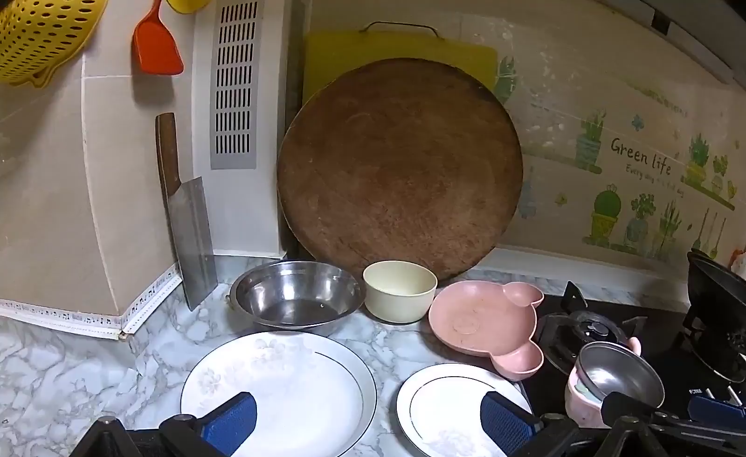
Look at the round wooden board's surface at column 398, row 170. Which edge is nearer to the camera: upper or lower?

Upper

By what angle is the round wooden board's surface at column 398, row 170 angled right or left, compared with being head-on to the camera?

Right by 8 degrees

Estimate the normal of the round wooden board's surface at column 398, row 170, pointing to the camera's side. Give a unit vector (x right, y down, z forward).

(0.06, 0.38, -0.92)

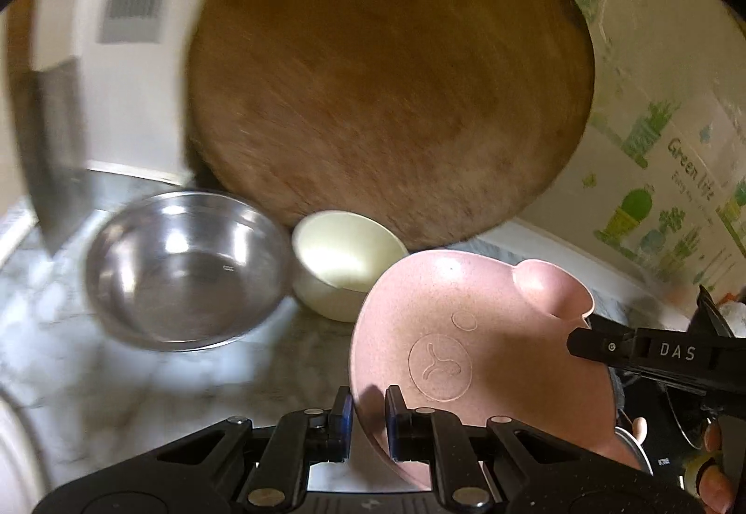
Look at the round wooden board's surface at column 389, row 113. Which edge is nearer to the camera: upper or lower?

Upper

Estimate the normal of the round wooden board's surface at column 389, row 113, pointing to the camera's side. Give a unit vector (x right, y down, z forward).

(0.07, 0.71, -0.70)

